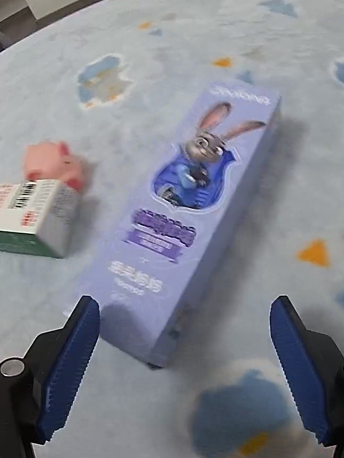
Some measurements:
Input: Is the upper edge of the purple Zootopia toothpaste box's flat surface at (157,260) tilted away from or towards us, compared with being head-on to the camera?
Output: Away
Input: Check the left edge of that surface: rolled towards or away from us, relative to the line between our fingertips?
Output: Away
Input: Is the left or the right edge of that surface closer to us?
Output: Right
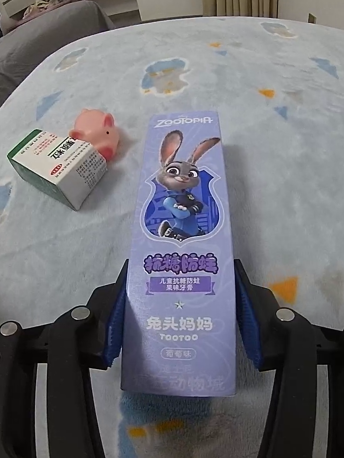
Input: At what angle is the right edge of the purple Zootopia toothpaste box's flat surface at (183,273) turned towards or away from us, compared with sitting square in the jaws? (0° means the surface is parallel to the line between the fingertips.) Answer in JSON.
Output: {"direction": "towards", "degrees": 6}
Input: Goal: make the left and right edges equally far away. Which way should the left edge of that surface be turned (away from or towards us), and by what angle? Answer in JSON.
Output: {"turn": "towards", "degrees": 6}
